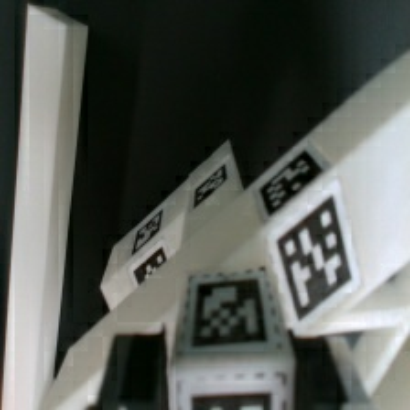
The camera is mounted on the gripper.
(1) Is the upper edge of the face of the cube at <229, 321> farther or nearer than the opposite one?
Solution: farther
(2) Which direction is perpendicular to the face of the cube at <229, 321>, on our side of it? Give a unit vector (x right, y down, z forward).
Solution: [-0.02, -0.94, -0.34]
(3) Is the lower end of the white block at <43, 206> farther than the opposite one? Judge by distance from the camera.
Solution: yep
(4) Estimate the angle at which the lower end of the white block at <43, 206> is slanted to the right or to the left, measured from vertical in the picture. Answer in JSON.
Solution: {"direction": "left", "degrees": 5}
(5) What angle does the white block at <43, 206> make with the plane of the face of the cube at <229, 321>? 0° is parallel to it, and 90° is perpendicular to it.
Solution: 72°
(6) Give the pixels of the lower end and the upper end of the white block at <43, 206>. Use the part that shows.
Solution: <27, 409> and <59, 13>
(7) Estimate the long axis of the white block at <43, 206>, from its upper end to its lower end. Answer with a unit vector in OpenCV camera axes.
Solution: [-0.28, 0.92, 0.27]
